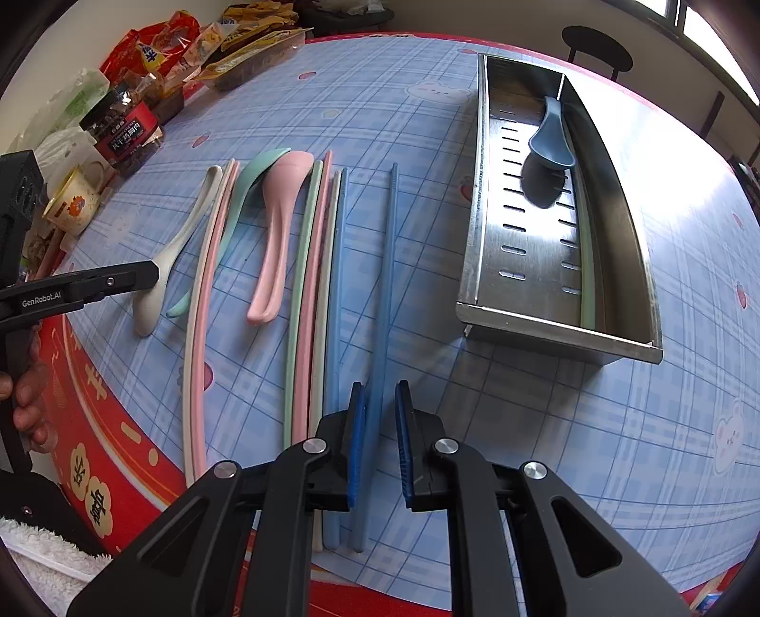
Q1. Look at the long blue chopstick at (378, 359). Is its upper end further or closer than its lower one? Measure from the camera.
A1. Further.

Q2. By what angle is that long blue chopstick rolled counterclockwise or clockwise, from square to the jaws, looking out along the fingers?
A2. Clockwise by 6°.

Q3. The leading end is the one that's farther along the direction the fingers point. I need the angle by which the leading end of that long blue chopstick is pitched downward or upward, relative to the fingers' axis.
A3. Upward by 57°.

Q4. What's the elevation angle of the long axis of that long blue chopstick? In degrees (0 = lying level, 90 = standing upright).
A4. 1°.

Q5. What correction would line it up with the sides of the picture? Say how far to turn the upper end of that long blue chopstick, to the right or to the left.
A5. Turn it to the left by 6°.

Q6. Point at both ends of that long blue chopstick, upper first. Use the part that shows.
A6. (397, 163) and (359, 551)

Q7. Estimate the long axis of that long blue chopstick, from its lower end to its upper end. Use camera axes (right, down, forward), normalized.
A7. x=0.09, y=-0.94, z=0.34

